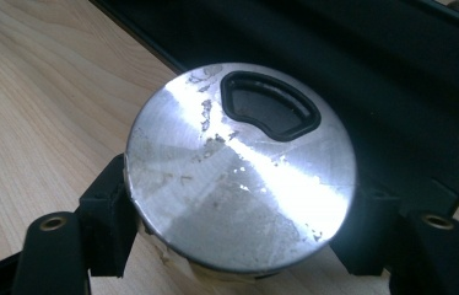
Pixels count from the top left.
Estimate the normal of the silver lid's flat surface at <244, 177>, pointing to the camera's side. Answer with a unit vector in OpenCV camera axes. (0.13, -0.44, -0.89)
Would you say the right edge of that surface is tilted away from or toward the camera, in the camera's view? Away
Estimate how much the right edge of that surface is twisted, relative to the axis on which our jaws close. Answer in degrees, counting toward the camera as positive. -1
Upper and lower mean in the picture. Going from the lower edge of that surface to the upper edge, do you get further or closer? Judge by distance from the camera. Further
